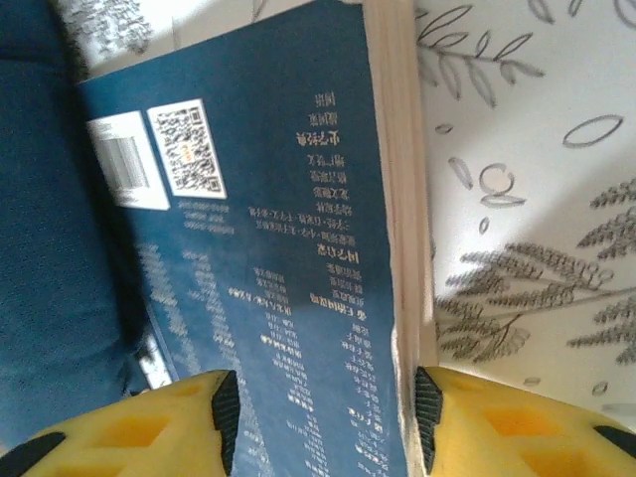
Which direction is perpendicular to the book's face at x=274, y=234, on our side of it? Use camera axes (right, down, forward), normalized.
x=-0.56, y=0.38, z=-0.74
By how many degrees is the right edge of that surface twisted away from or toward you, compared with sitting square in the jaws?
34° toward
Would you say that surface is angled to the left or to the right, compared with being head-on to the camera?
Left
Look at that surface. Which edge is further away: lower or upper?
Lower
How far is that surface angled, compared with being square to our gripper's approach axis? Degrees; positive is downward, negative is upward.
2
